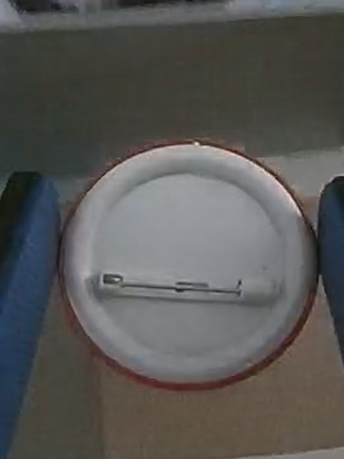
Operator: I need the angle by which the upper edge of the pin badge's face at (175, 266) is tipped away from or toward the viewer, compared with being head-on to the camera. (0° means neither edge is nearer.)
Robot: 11° away
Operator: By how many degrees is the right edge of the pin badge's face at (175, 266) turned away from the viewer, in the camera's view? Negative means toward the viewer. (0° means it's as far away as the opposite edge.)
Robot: -2
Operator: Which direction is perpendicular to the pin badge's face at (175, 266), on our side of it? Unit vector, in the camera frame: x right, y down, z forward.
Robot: (-0.04, -0.23, -0.97)
